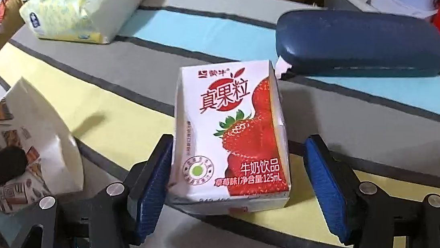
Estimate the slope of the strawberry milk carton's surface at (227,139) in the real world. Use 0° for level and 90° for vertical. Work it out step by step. Normal (right, down, forward): (-0.16, -0.46, -0.88)
Up: (-0.11, -0.51, -0.85)
Result: 5 deg
